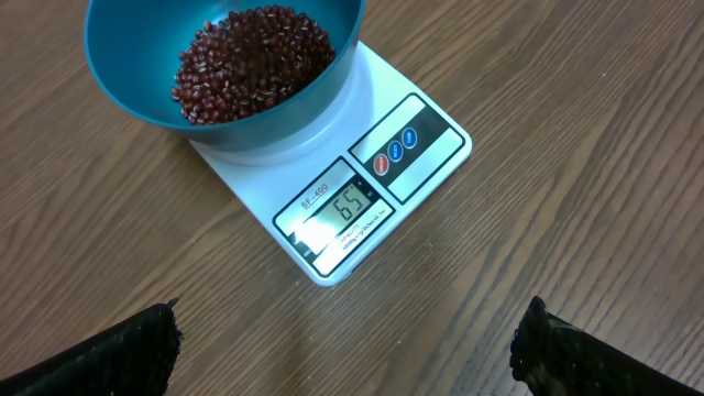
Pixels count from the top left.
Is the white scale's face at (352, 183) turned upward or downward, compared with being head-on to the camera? up
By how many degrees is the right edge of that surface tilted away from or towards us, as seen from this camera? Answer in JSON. {"direction": "towards", "degrees": 1}
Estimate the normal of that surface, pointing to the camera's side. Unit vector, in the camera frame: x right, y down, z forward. [-0.02, -0.23, -0.97]
